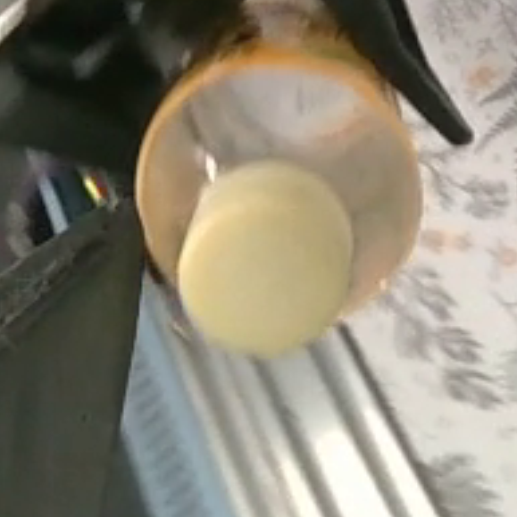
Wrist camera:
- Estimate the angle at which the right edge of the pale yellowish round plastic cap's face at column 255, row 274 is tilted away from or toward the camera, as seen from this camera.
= 2 degrees toward
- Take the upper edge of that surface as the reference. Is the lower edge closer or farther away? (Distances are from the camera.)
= farther away
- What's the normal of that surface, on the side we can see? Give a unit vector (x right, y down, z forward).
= (-0.04, 0.30, -0.95)
